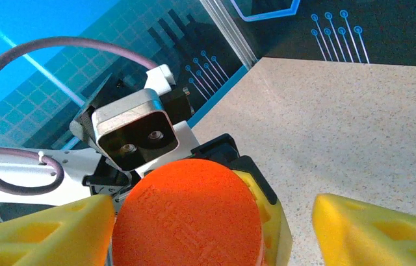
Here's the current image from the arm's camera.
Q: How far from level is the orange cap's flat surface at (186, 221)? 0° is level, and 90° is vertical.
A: 30 degrees.
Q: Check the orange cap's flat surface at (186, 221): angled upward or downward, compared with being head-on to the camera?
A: Upward.
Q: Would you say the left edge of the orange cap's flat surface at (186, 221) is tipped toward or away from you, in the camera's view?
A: Away from me.
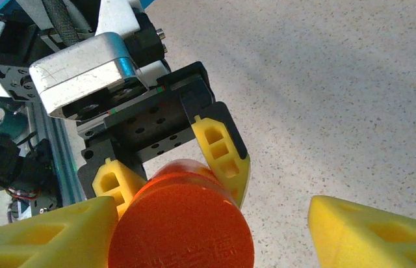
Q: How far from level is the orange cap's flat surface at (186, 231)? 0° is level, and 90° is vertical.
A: 36 degrees.
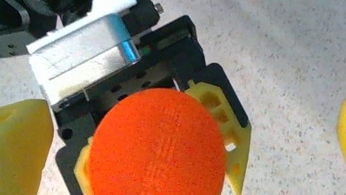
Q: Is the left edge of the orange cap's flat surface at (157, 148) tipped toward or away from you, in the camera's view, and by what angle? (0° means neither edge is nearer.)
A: 4 degrees away from me.
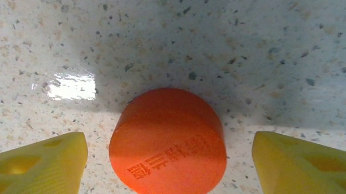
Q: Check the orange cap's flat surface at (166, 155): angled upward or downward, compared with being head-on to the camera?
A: Downward.
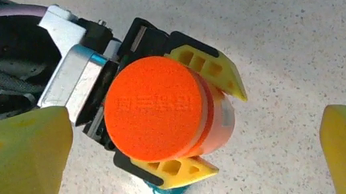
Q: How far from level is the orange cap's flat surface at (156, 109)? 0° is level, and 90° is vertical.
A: 15 degrees.
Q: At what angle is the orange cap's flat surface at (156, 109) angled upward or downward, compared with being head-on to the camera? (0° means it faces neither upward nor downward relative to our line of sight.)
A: 1 degree upward.
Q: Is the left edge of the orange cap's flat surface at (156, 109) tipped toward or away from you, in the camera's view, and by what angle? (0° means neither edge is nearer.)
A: 16 degrees away from me.
